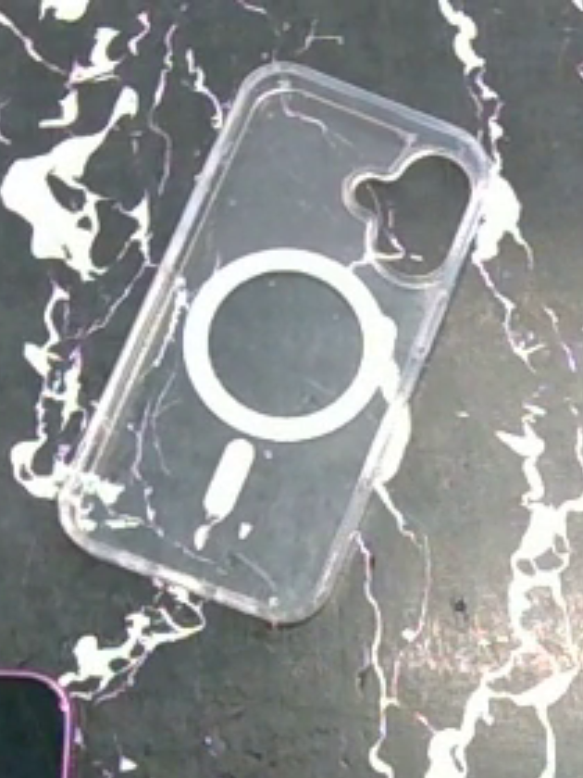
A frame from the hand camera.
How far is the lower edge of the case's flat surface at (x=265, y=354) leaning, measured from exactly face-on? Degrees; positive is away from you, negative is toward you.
-22
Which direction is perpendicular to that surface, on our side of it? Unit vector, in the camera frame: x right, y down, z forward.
[-0.09, -0.35, -0.93]
